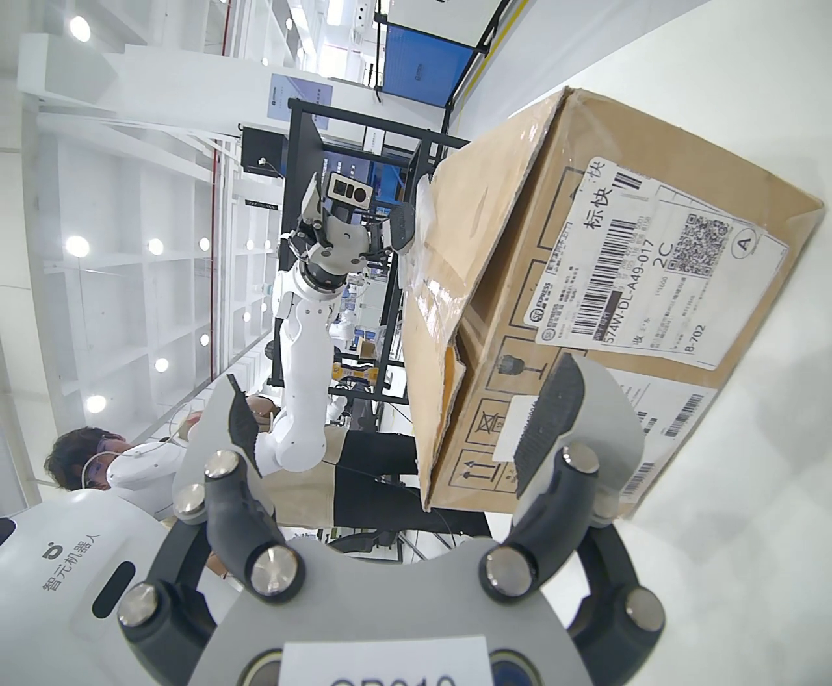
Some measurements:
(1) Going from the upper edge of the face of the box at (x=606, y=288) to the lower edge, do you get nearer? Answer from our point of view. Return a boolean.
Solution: false
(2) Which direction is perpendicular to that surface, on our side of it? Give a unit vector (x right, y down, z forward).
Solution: (0.07, 0.44, -0.90)
